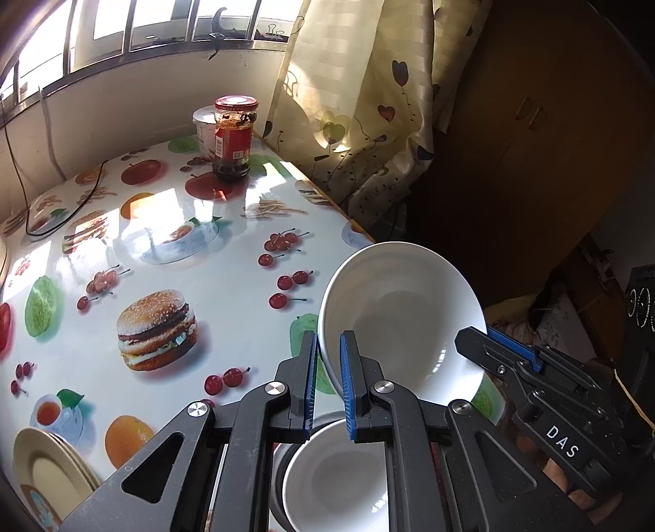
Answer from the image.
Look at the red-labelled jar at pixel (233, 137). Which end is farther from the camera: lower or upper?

The lower end.

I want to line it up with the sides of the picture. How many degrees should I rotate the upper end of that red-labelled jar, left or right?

Turn it 7 deg left.

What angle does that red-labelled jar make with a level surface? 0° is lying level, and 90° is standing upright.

87 deg.

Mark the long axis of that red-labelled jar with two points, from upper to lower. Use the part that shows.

(240, 95) and (229, 181)

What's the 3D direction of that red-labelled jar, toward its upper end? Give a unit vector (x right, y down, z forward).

x=0.29, y=-0.63, z=-0.72

